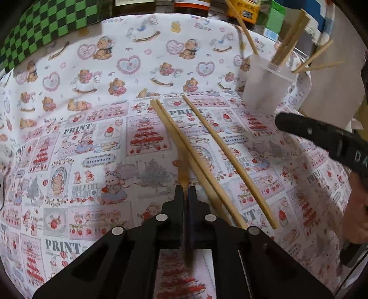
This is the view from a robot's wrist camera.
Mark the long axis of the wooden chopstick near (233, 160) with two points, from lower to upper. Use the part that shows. (276, 228) and (182, 96)
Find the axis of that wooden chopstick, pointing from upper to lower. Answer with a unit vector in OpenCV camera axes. x=0.42, y=0.74, z=-0.53
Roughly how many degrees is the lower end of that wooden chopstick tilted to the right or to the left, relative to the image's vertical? To the right by 35°
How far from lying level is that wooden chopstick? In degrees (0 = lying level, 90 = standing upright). 0°
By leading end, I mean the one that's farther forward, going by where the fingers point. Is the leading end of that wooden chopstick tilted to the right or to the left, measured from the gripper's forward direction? To the left
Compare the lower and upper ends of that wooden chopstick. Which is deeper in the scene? The upper end
